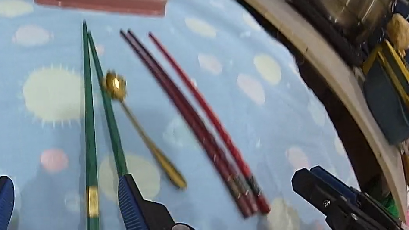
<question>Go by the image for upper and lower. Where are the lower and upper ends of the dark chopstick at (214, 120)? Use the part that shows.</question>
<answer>(267, 213) and (149, 33)</answer>
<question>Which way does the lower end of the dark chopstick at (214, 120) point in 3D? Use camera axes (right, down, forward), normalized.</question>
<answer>[0.55, 0.77, -0.32]</answer>
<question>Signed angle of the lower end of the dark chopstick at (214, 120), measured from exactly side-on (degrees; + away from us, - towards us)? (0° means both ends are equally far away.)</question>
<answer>-19</answer>
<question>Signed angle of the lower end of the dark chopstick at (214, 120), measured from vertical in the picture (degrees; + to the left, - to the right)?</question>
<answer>-33</answer>
